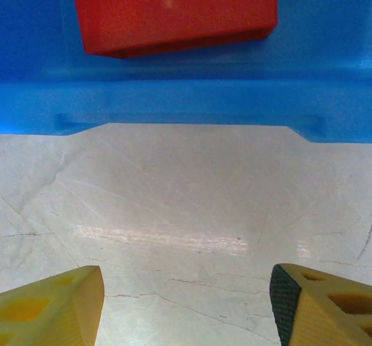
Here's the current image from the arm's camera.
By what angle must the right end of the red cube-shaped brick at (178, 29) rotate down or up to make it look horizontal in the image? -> turn it down by 5°
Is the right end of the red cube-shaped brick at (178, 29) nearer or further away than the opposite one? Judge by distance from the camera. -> nearer
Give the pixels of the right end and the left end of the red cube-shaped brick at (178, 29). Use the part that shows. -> (276, 21) and (82, 38)
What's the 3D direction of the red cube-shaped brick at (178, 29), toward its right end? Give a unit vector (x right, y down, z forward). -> x=0.99, y=0.00, z=-0.15
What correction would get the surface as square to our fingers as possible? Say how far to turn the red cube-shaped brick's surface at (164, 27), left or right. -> turn it right by 10°
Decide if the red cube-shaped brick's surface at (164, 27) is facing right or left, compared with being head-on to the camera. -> left
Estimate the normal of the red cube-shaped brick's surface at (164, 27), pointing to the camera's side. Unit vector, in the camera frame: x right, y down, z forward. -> x=-0.16, y=0.36, z=-0.92
